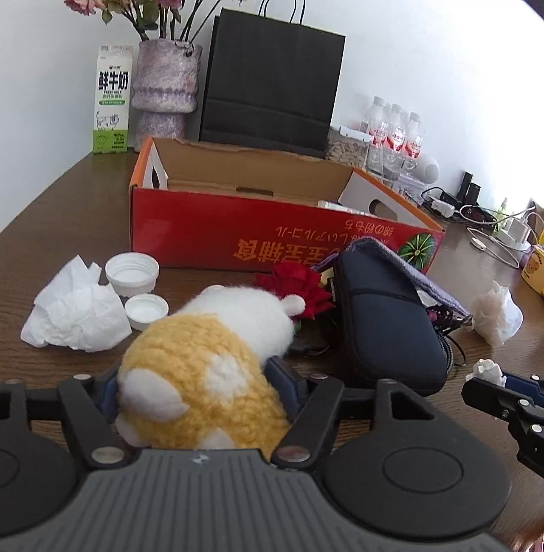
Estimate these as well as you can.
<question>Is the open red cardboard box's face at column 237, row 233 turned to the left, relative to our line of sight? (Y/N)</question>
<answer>N</answer>
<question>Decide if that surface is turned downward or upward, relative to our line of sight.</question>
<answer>Down.</answer>
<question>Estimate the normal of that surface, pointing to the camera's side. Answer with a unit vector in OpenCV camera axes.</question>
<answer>x=0.25, y=0.61, z=-0.75</answer>
